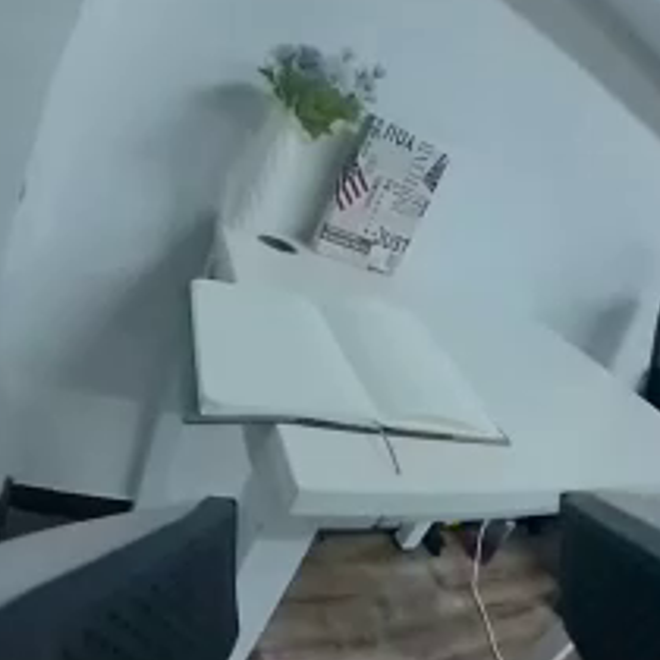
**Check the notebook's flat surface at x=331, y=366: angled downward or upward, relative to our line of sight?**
upward

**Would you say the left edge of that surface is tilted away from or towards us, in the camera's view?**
towards us

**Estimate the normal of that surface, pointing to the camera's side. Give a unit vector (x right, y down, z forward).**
x=0.35, y=-0.86, z=-0.38

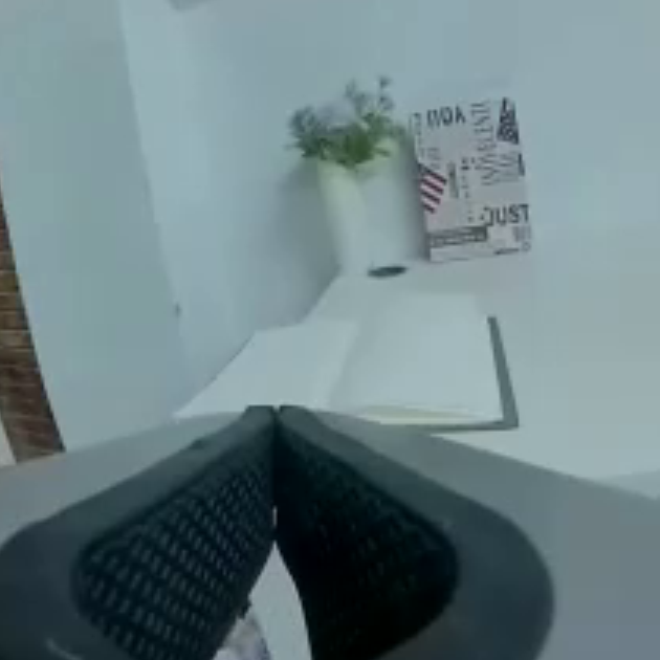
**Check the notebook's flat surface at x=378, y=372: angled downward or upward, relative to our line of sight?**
upward

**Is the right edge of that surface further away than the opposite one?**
no

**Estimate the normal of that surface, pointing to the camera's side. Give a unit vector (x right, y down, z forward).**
x=-0.18, y=-0.92, z=-0.34

